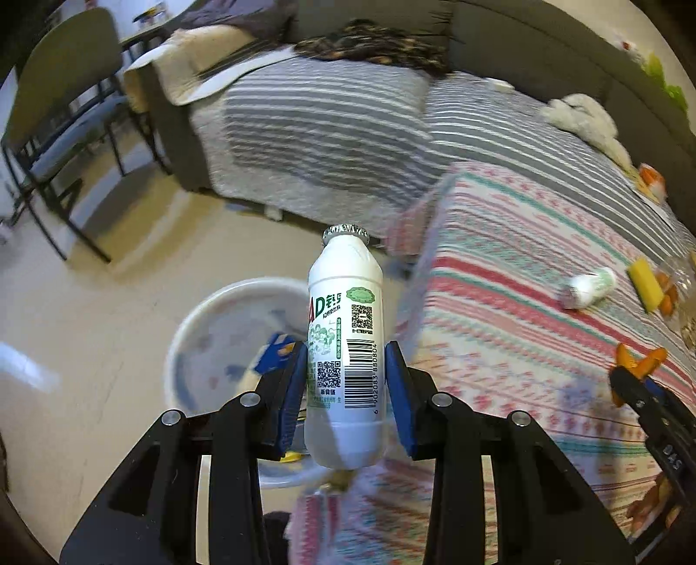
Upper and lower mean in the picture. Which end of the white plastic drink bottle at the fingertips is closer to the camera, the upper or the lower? Lower
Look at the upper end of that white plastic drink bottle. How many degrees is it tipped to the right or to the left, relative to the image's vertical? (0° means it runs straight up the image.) Left by 1 deg
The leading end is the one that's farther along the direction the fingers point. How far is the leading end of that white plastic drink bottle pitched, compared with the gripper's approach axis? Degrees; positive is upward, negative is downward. 53
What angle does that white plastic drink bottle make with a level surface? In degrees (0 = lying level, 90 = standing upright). 9 deg
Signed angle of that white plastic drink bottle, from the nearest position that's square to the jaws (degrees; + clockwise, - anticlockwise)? -1
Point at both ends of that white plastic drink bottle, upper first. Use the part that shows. (345, 223) and (349, 470)
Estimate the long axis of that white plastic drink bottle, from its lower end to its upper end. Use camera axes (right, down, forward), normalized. x=-0.02, y=-0.93, z=0.37
